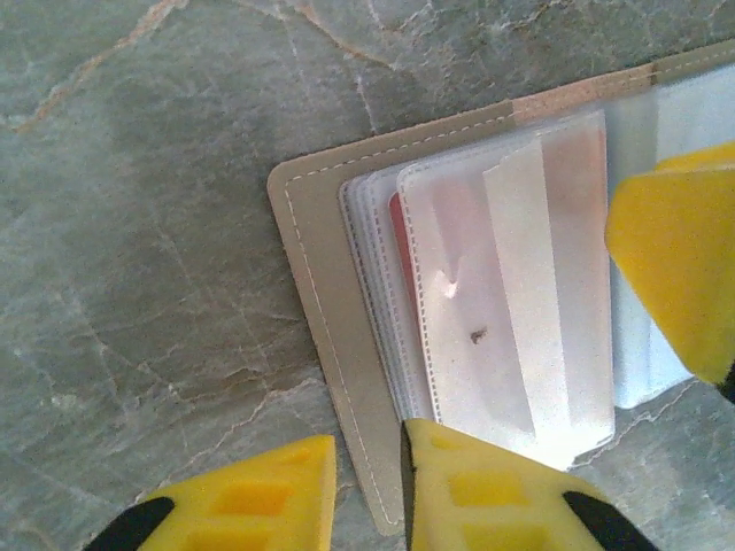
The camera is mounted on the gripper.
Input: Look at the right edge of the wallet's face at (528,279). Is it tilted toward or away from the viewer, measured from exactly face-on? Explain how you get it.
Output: Normal (right, down, forward): (0.34, 0.28, -0.90)
Result: Away from the viewer
